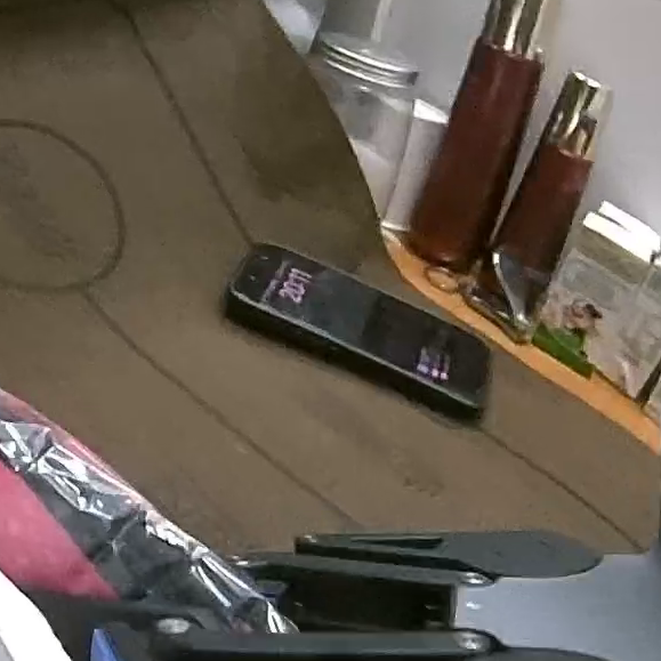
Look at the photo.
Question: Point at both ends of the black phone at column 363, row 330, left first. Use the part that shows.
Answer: column 232, row 272 and column 492, row 392

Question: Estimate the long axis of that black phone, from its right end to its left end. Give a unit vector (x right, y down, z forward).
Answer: [-0.92, -0.40, 0.00]

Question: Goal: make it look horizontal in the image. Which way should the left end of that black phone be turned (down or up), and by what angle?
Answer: Turn it 25° down.

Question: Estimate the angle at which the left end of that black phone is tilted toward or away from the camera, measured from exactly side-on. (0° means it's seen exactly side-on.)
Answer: 2° toward.

